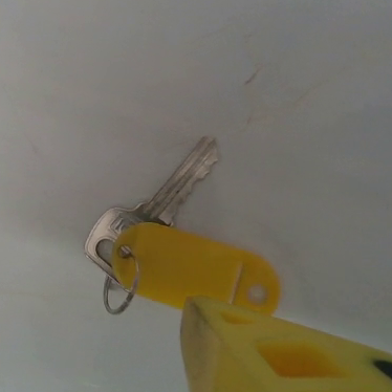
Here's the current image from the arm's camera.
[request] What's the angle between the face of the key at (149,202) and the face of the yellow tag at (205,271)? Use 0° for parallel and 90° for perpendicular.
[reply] 6 deg
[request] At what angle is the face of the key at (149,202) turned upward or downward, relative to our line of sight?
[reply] 4 deg up
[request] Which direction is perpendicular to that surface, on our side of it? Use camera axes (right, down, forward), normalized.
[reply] x=0.02, y=-0.09, z=-1.00
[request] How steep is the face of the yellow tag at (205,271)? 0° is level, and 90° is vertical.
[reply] 3 deg
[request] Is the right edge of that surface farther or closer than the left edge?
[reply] farther
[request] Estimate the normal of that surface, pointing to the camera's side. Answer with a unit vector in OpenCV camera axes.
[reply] x=0.13, y=-0.05, z=-0.99
